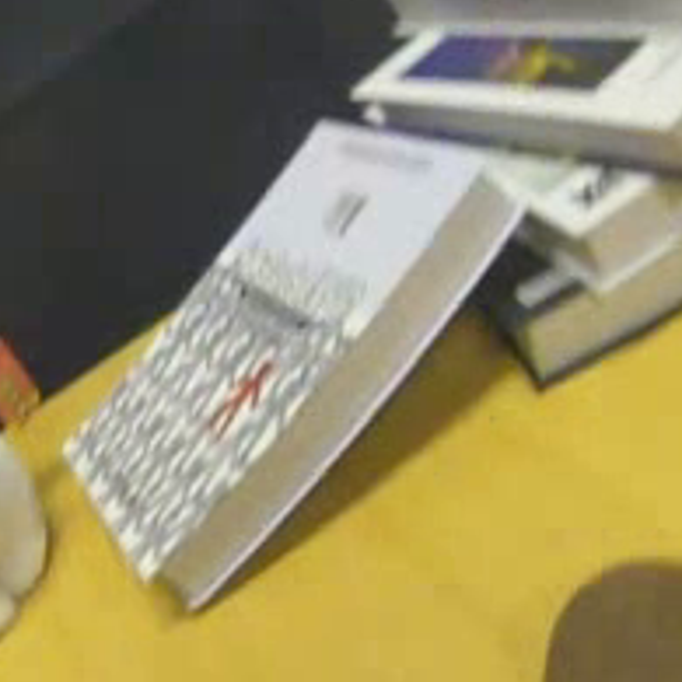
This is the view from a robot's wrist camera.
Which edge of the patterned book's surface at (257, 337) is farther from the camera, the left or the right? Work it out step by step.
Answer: Normal (right, down, forward): x=-0.65, y=-0.58, z=-0.49
Result: Left.
